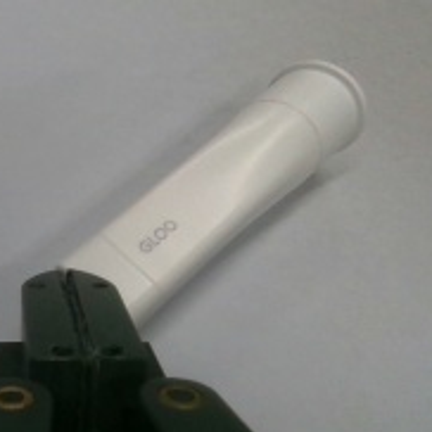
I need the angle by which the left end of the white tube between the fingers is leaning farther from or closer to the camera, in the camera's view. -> Closer by 31°.
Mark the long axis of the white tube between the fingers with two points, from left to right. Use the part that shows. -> (93, 302) and (350, 79)
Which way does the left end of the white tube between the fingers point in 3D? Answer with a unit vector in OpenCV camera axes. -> [-0.65, 0.60, -0.47]
